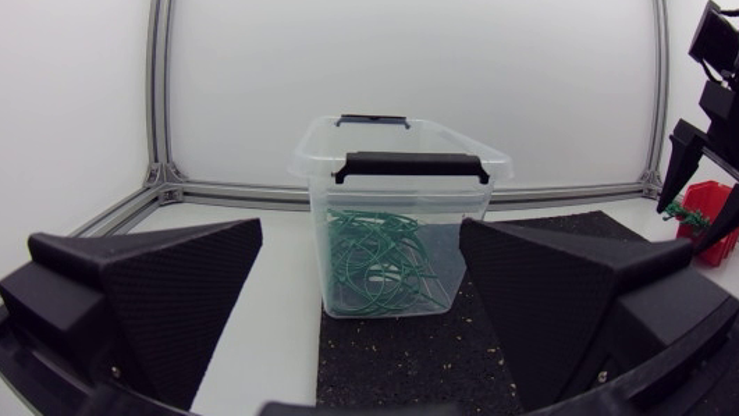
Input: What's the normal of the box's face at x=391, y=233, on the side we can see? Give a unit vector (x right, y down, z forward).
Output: (0.10, 0.54, -0.84)
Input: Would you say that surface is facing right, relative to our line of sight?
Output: yes
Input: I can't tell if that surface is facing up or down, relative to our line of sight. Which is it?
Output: down
